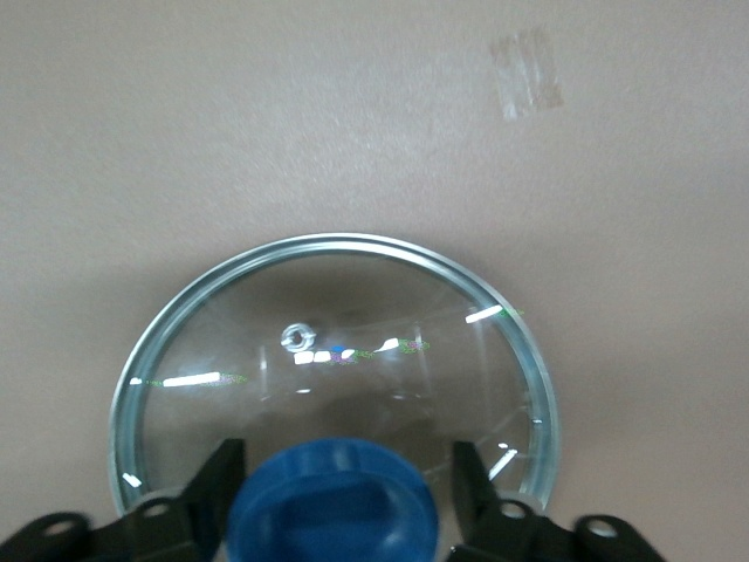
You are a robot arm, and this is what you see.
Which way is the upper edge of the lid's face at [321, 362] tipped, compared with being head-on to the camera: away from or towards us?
towards
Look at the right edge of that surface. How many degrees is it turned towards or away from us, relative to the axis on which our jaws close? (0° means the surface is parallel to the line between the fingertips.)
away by 3°
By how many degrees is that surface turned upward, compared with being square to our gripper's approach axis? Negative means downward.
-3
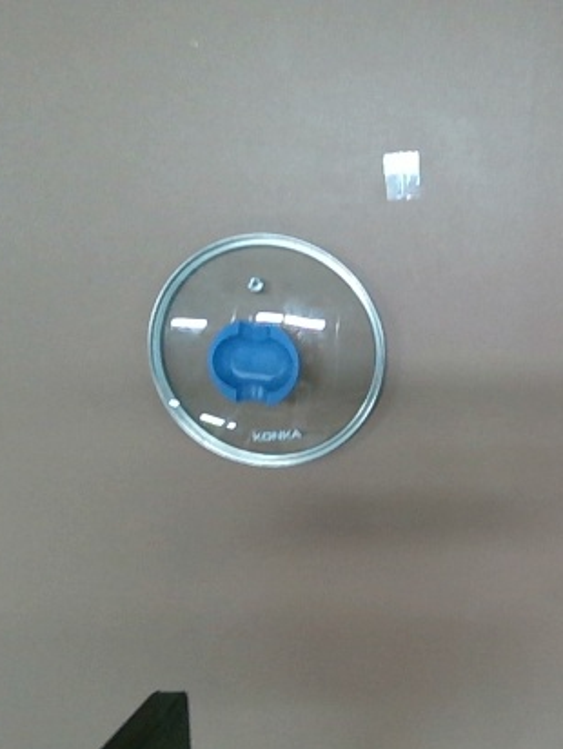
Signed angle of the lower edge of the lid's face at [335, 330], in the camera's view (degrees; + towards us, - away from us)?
-6
